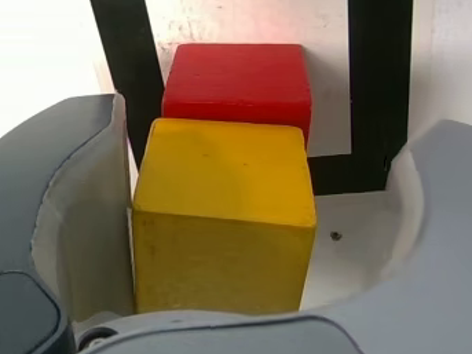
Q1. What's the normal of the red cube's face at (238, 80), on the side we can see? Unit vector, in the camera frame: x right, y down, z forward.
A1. (0.05, -0.79, -0.61)

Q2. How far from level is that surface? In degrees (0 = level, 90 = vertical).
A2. 89 degrees

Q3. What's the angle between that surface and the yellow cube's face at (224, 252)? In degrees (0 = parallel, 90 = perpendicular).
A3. 84 degrees

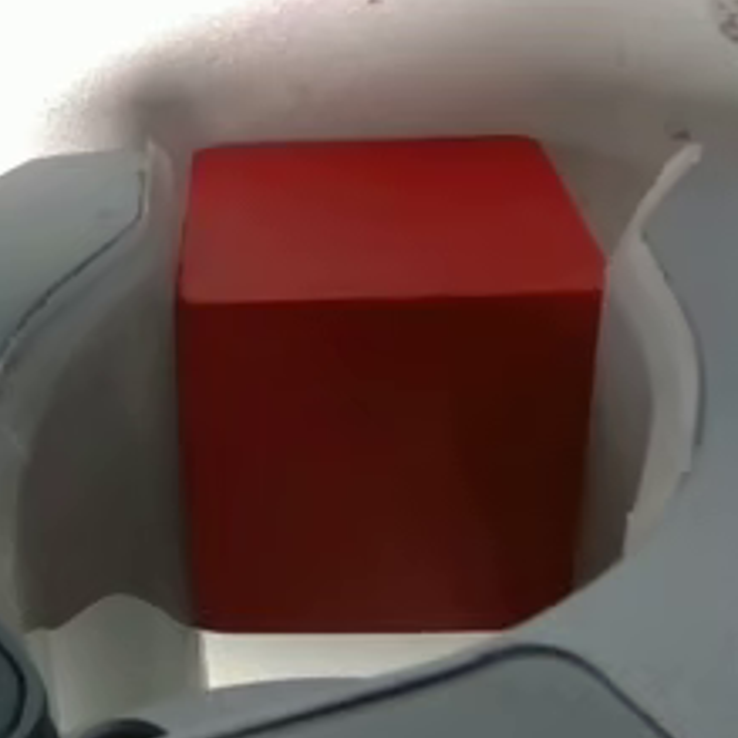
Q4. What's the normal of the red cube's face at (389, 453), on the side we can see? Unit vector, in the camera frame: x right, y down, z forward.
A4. (0.06, 0.46, -0.89)

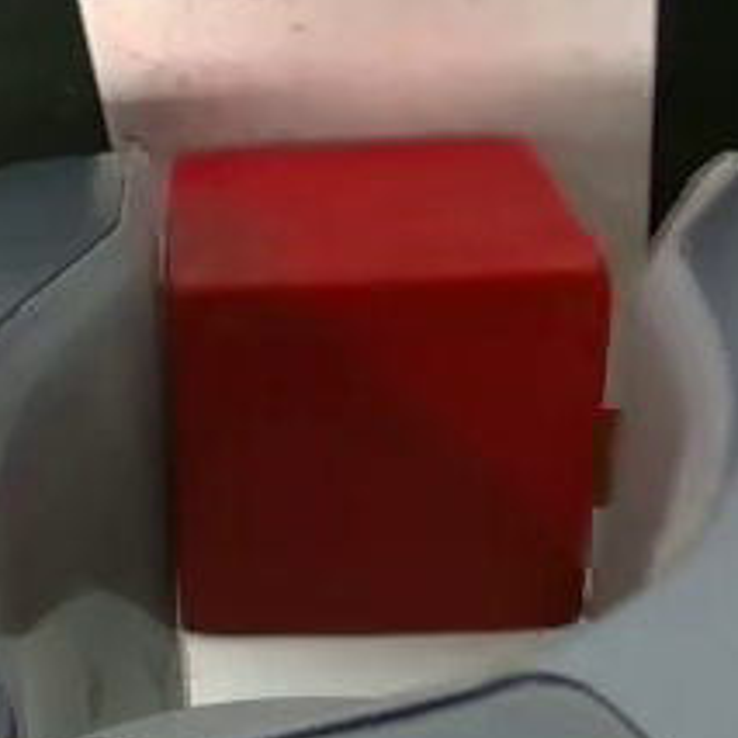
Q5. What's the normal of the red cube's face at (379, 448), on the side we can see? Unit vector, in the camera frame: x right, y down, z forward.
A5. (0.10, 0.34, -0.93)

